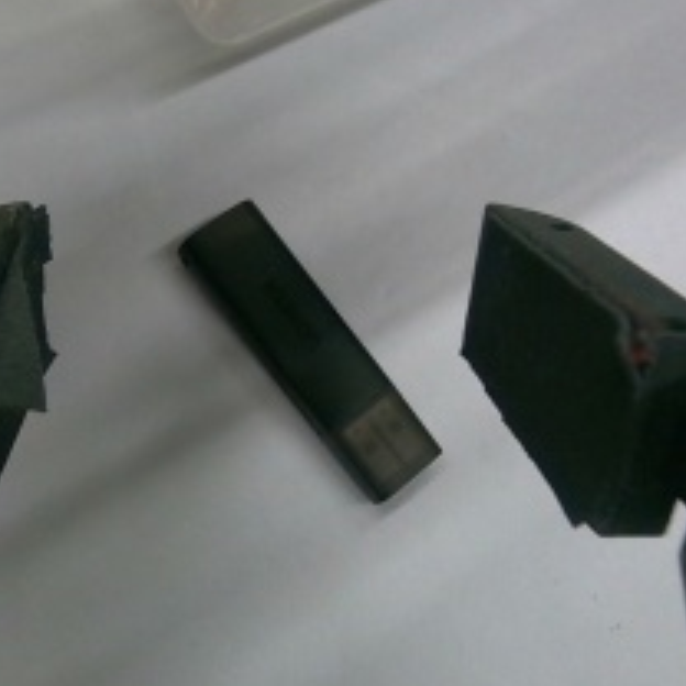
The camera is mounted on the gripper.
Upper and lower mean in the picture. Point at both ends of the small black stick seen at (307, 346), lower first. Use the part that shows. (412, 478) and (206, 221)
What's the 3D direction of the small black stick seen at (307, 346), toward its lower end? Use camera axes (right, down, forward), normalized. [0.63, 0.78, -0.02]
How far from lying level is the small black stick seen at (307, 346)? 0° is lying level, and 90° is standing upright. 0 deg.
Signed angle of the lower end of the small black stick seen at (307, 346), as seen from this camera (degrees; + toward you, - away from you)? 3
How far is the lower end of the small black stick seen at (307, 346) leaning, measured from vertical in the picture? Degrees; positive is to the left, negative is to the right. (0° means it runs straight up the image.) -39
